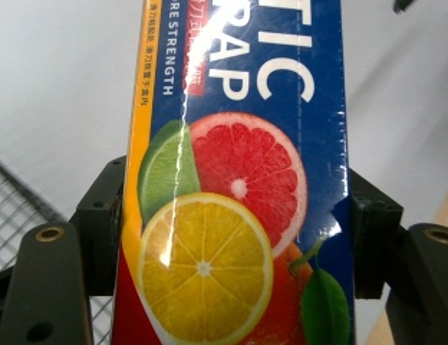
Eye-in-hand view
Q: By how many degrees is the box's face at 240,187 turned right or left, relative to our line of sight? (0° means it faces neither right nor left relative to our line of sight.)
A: right by 9°
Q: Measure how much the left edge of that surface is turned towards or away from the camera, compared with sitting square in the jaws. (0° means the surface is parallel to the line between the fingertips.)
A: 0°
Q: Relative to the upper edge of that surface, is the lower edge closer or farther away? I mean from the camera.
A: closer
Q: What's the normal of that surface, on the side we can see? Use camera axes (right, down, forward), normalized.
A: [0.10, -0.23, -0.97]
